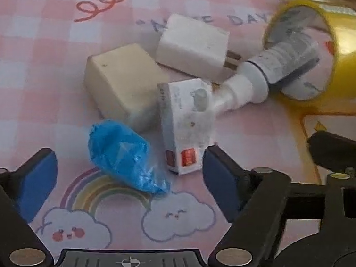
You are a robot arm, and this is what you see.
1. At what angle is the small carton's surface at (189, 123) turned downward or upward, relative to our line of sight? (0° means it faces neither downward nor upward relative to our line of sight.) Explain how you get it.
Normal (right, down, forward): [0.48, 0.08, -0.87]
Result: 4 degrees down
